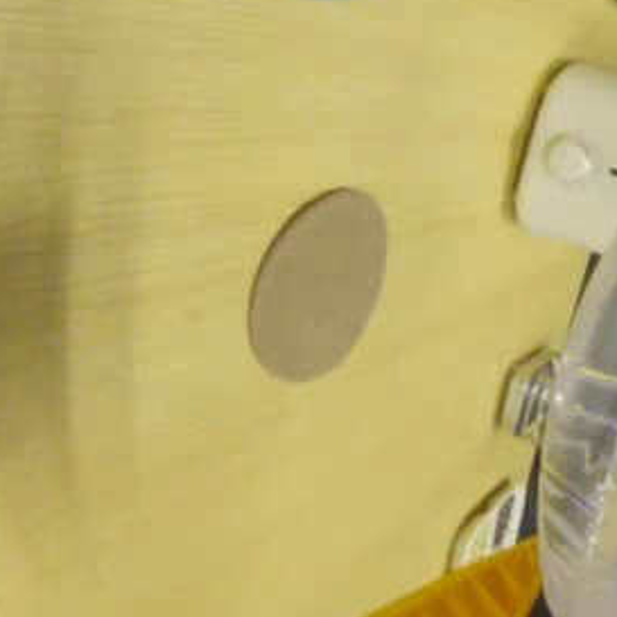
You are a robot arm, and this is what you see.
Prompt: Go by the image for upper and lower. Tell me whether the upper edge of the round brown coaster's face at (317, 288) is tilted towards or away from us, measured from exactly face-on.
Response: towards us

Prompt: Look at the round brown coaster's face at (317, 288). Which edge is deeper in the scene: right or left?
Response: the right edge

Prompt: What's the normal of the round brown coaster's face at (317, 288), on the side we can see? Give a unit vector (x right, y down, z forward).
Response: [0.75, 0.36, -0.55]

